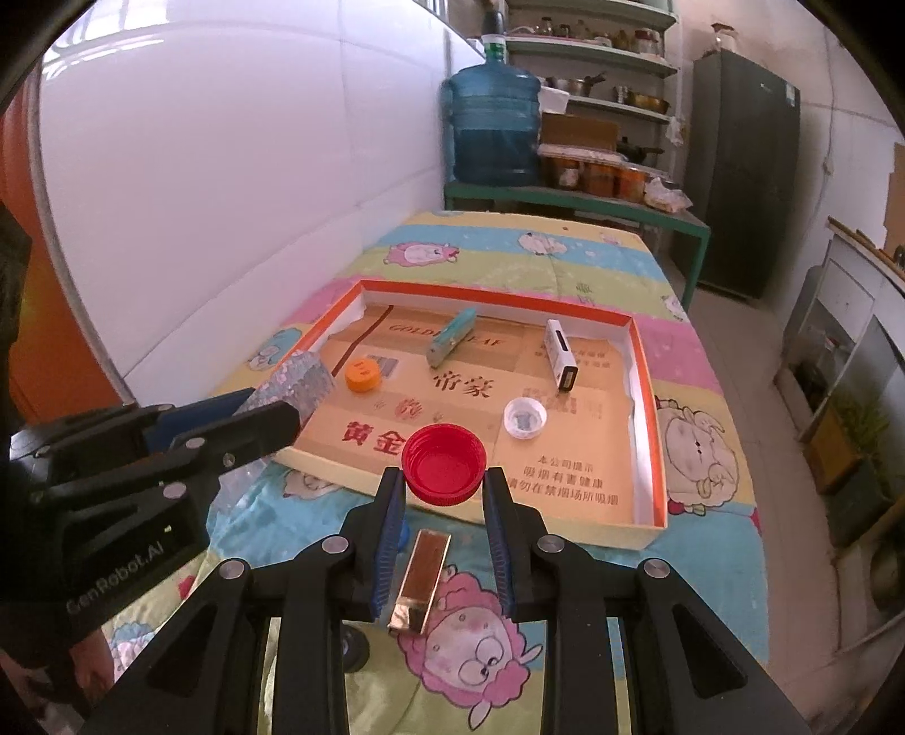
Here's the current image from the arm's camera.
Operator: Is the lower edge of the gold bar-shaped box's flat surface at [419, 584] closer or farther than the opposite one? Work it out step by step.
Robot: Normal (right, down, forward): x=-0.03, y=-0.76, z=-0.65
Result: Closer.
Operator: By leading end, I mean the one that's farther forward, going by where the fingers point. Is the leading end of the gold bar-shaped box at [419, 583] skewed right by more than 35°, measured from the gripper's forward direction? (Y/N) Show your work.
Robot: Ends: upper [435, 530]; lower [404, 635]
Axis, lower to upper (right, down, forward): x=0.22, y=-0.64, z=0.74
Fingers: x=-0.02, y=-0.20, z=0.98
Result: N
